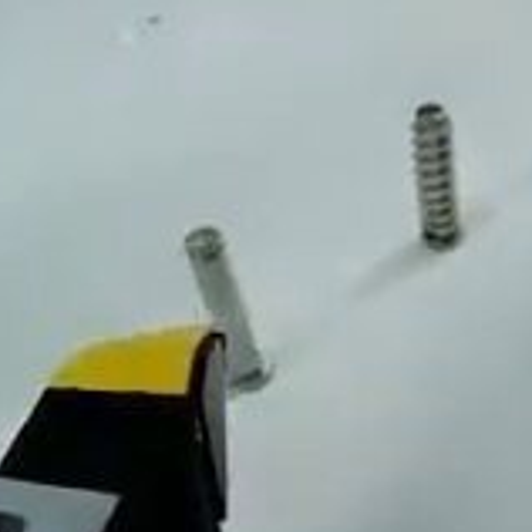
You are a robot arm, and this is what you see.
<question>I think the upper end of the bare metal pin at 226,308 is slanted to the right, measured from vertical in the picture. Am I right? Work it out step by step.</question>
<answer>Ends: upper 199,229; lower 257,385
Result: no</answer>
